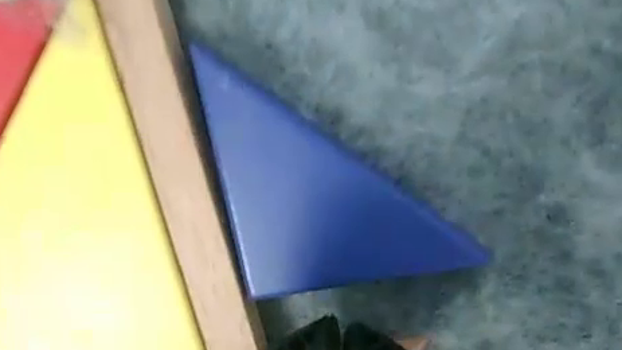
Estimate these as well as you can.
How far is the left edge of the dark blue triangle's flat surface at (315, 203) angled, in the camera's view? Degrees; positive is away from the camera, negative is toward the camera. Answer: 7
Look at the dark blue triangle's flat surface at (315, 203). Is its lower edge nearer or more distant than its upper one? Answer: more distant
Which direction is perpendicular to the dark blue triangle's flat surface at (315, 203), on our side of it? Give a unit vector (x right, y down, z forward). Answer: [-0.12, 0.16, -0.98]
